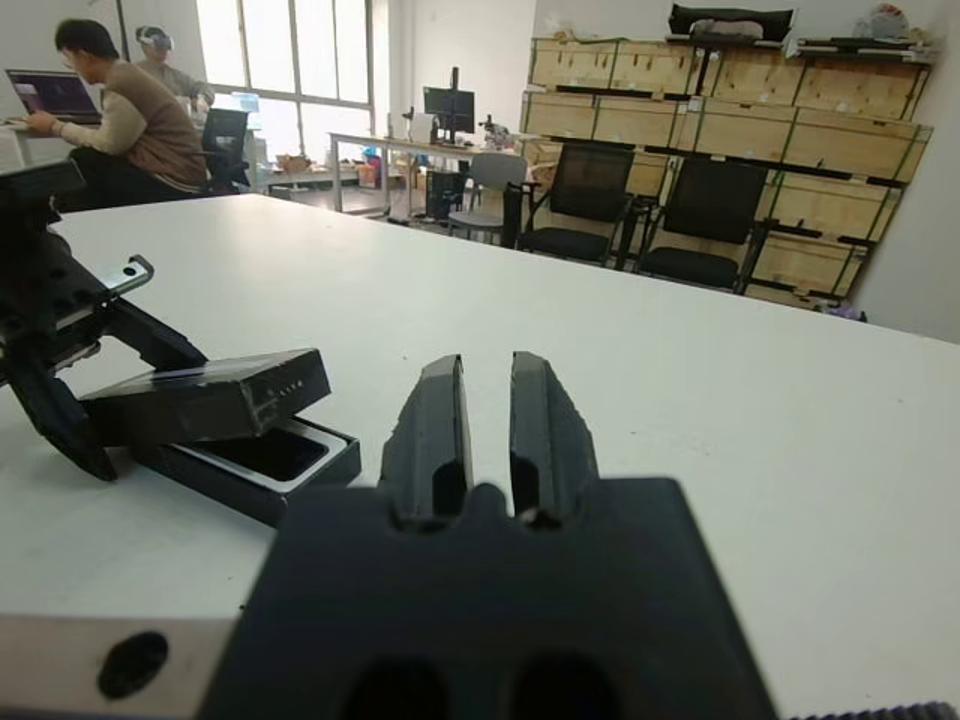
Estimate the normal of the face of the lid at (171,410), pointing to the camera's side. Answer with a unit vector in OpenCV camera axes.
(-0.30, 0.24, -0.92)
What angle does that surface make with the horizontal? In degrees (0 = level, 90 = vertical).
79°
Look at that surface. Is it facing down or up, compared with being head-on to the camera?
down
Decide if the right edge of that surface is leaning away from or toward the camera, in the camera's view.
toward
